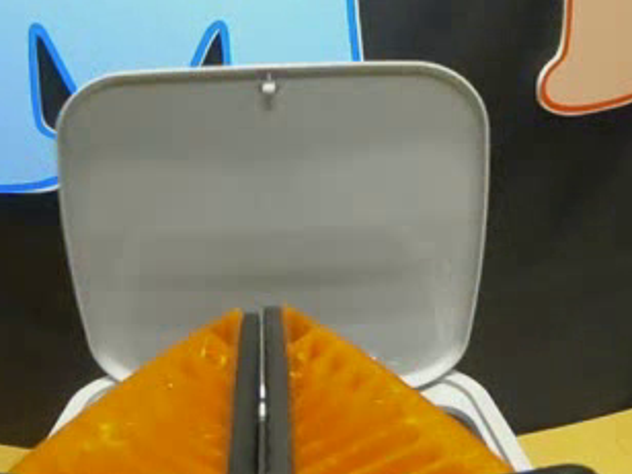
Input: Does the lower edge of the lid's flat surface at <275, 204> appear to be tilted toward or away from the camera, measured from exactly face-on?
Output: away from the camera
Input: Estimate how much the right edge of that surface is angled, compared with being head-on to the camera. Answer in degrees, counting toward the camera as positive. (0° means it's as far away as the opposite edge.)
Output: -1
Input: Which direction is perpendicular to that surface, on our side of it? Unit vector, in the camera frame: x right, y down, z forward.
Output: (0.07, 0.48, -0.87)
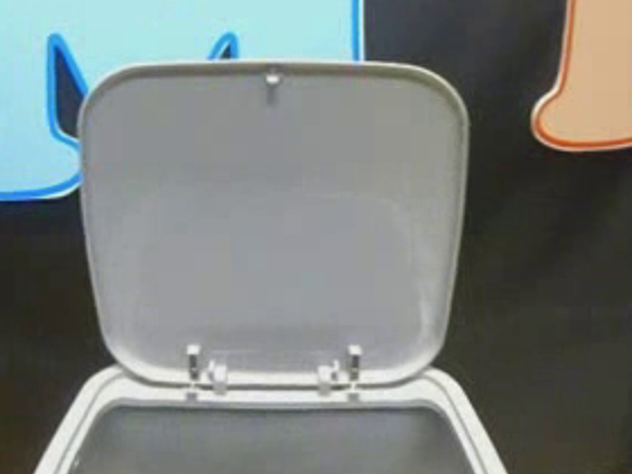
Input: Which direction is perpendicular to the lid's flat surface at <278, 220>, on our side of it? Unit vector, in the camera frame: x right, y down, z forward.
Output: (0.05, 0.39, -0.92)
